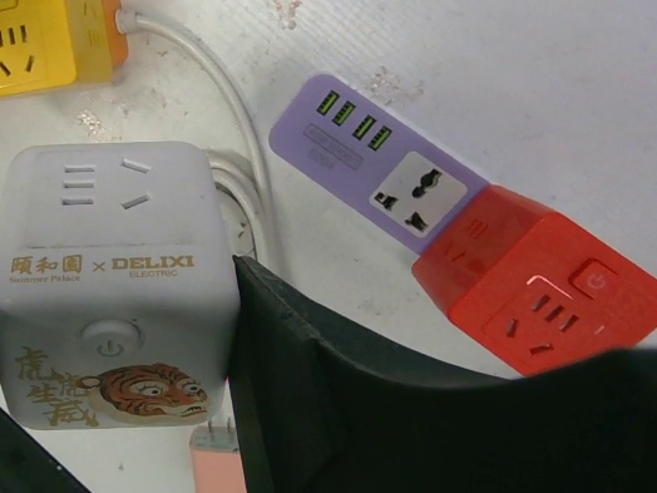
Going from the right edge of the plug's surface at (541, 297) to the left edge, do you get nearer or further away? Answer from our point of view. Nearer
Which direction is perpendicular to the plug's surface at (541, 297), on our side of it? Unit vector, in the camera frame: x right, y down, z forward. x=0.08, y=0.25, z=-0.96
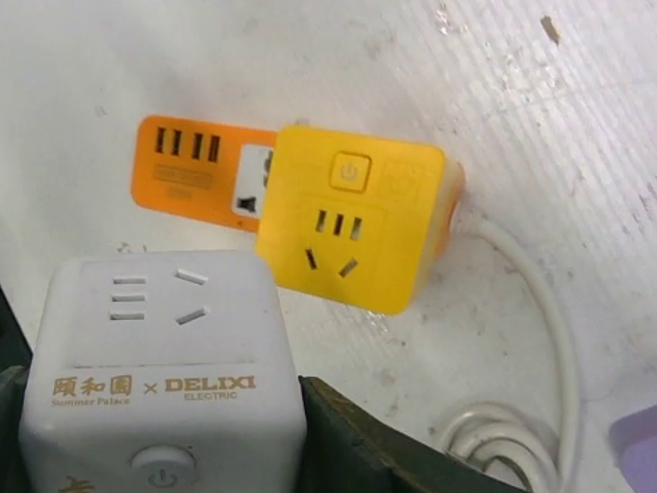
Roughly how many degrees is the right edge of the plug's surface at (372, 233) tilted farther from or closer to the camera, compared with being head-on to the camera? Closer by 11°
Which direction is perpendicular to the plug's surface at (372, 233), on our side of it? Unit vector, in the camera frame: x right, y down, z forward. x=-0.25, y=0.09, z=-0.96
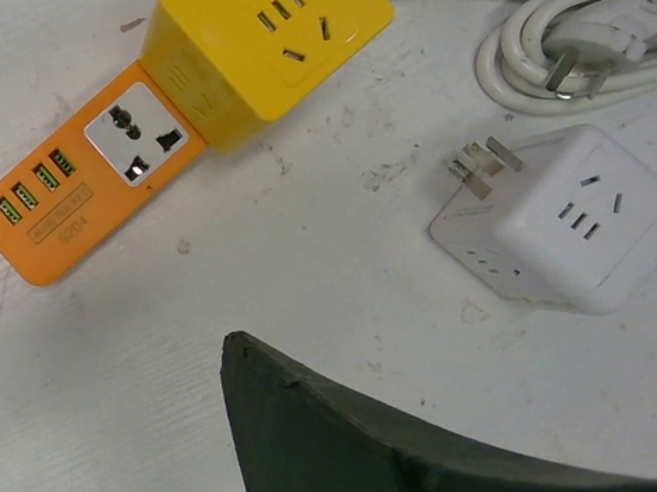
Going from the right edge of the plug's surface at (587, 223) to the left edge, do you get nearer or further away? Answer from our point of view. Nearer
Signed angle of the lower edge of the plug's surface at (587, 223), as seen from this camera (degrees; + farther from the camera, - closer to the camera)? -3
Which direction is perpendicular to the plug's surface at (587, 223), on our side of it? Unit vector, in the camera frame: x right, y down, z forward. x=0.36, y=-0.02, z=-0.93
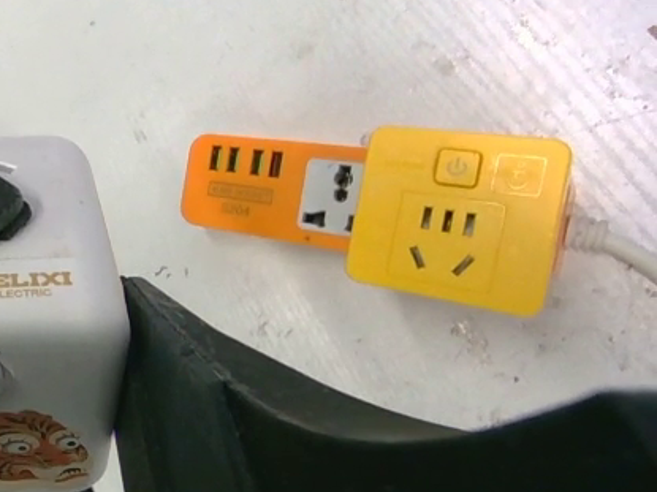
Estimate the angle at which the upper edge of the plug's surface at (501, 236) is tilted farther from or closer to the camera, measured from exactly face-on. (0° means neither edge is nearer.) Farther by 2°
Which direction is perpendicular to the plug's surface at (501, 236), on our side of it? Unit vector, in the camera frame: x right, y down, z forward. x=-0.24, y=-0.02, z=-0.97
